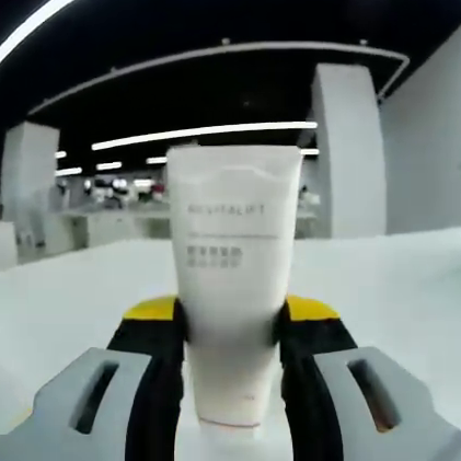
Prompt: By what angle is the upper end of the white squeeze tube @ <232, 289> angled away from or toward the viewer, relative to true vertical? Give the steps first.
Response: Ends: upper <234, 144>; lower <229, 430>
Axis, lower to upper (right, down, forward): [0.02, -0.98, -0.18]
Up: [-0.03, -0.99, -0.13]
Result: 3 deg toward the viewer

